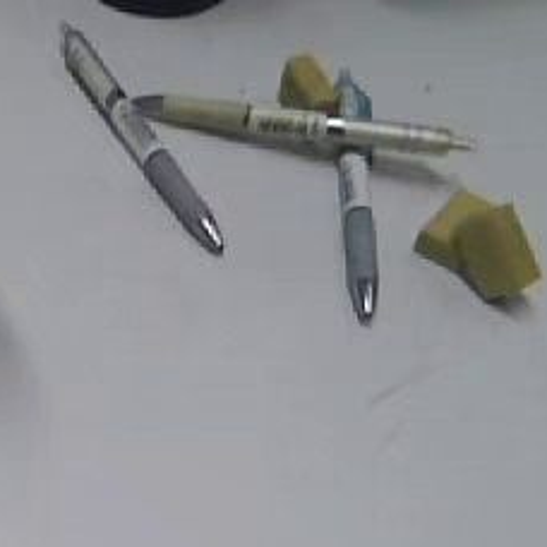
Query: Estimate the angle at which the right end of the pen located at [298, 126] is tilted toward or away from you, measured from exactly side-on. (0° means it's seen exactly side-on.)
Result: 6 deg toward me
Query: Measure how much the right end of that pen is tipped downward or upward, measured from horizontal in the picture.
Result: 6 deg downward
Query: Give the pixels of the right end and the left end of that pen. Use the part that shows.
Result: [475, 146] and [132, 107]
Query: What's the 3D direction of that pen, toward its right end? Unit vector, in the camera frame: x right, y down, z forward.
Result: x=0.98, y=0.18, z=-0.10
